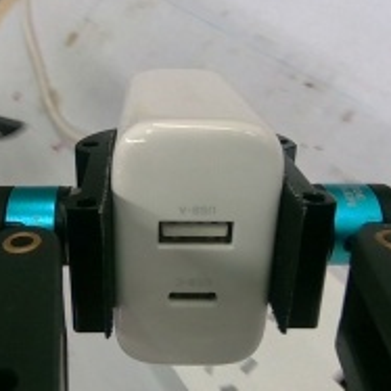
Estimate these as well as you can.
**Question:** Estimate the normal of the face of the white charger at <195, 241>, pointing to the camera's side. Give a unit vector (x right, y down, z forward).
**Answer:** x=0.11, y=0.40, z=-0.91

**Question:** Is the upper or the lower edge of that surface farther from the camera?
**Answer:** lower

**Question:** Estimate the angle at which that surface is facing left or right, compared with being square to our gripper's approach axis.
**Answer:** left by 1 degree

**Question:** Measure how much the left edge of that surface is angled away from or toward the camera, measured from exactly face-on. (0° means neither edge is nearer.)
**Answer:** toward by 7 degrees

